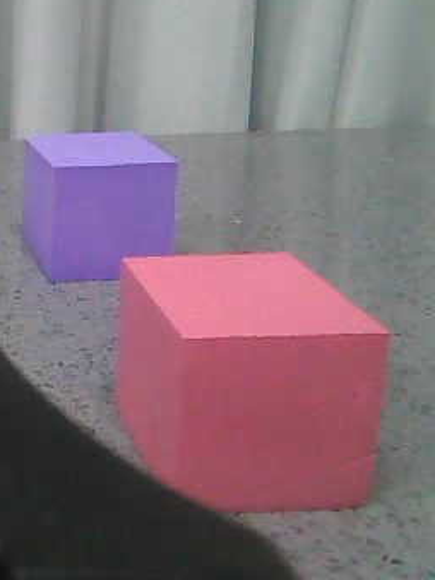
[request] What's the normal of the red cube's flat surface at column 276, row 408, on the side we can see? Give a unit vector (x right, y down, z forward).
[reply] [0.33, 0.42, -0.85]
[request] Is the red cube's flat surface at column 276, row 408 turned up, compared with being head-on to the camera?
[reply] No
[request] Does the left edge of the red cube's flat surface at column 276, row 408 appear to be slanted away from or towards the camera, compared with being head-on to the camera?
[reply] Towards the camera
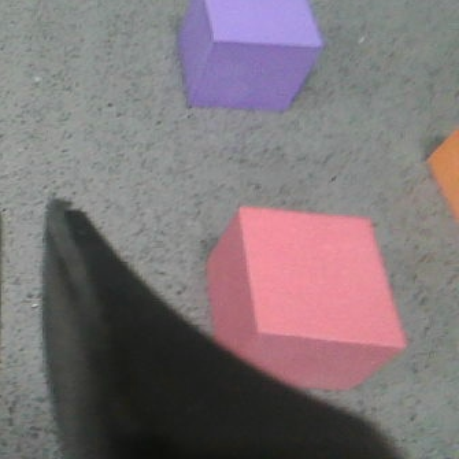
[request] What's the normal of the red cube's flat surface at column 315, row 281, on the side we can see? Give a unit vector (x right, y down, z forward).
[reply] [0.27, -0.49, -0.83]
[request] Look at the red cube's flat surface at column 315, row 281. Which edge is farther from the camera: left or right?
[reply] The right edge
